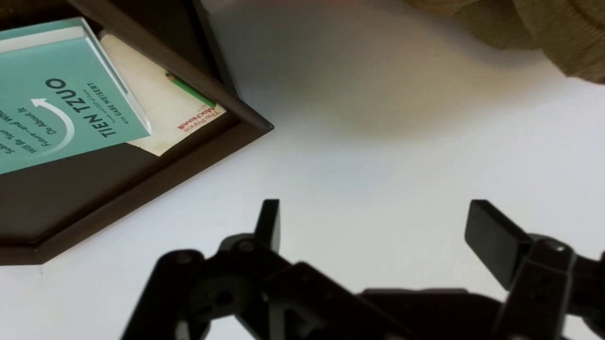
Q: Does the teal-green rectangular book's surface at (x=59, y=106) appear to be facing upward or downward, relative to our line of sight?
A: down
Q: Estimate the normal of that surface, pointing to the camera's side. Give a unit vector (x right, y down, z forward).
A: x=0.36, y=0.86, z=-0.36
